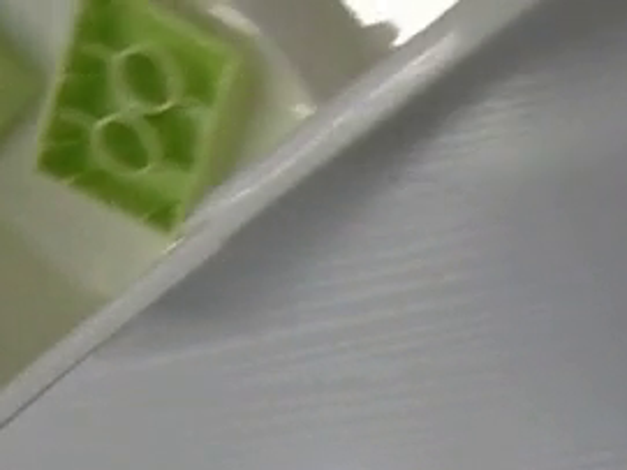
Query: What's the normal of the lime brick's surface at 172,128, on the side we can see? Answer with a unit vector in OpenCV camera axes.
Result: (-0.21, 0.13, -0.97)
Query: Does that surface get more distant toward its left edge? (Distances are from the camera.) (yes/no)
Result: yes
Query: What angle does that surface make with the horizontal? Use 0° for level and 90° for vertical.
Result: 2 deg
